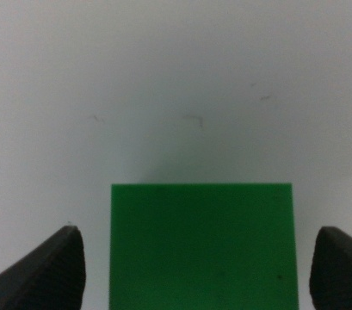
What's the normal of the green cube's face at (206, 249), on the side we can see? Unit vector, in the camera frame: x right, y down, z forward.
(0.02, -0.13, -0.99)
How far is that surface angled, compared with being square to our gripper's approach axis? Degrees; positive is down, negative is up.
-28
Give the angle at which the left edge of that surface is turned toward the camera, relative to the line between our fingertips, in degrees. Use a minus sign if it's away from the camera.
1
